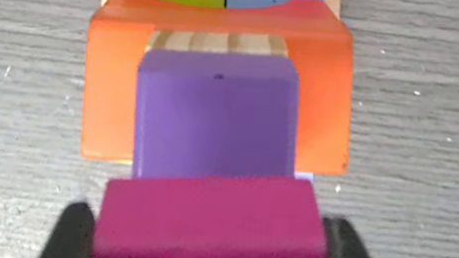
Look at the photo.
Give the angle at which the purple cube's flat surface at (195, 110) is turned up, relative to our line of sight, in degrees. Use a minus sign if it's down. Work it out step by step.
Normal (right, down, forward): (0.03, 0.30, -0.95)
Result: -16
